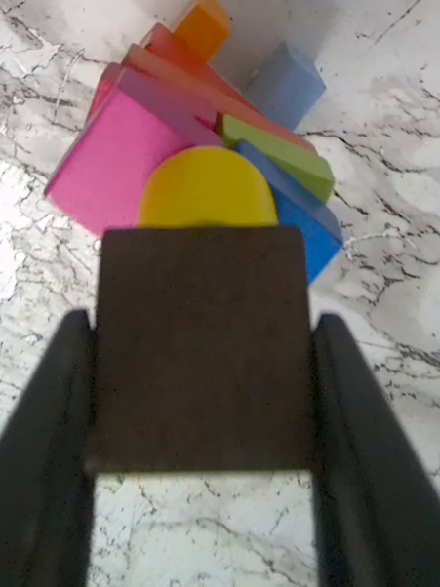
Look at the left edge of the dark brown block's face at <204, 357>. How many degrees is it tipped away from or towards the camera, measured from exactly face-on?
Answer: 3 deg away from the camera
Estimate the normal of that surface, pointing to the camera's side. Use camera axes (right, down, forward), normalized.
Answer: (-0.03, -0.14, -0.99)
